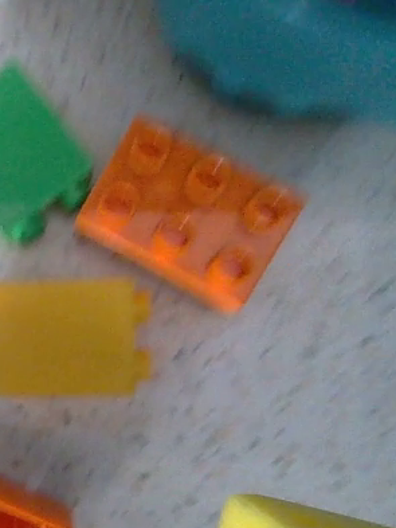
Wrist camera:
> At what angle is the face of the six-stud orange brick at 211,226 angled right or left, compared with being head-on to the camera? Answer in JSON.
{"direction": "right", "degrees": 15}
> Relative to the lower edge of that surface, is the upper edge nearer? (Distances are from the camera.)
no
